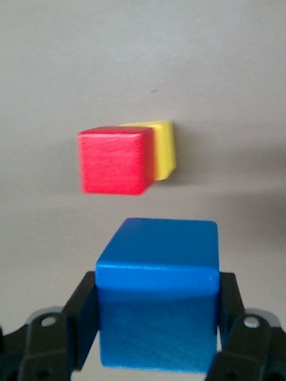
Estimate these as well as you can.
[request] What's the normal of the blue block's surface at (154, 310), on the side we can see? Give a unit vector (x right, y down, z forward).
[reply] (-0.19, 0.24, -0.95)
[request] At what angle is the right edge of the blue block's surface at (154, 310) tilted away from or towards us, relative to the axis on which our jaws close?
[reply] 5° towards
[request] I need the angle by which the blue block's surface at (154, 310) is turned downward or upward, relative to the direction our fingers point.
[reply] 3° down
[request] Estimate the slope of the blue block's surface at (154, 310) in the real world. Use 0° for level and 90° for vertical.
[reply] 5°
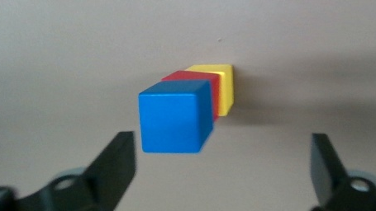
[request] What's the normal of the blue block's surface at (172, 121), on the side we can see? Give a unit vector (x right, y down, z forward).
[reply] (-0.24, 0.24, -0.94)
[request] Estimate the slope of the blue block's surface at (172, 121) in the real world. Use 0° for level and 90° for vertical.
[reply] 5°
